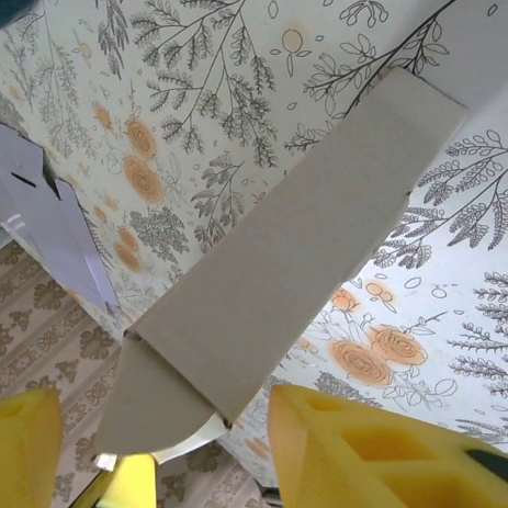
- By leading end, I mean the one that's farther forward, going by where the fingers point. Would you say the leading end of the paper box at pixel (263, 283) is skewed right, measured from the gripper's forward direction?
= Yes
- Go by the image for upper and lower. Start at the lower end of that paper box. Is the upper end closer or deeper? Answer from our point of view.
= Deeper
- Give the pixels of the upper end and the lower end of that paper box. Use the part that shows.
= (434, 88) and (106, 460)
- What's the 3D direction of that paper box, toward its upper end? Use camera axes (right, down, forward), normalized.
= [0.59, -0.65, 0.48]
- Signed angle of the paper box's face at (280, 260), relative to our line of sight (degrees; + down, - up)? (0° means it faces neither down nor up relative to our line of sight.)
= -23
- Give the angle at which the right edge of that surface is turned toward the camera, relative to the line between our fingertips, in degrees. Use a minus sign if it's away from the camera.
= -8
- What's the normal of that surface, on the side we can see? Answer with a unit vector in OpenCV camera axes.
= [0.32, -0.38, -0.87]
